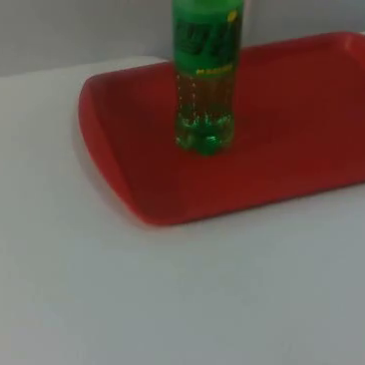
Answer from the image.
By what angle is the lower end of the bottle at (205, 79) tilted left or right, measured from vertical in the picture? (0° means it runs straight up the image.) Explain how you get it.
Ends: lower (203, 154); upper (208, 0)
Result: Left by 2°.
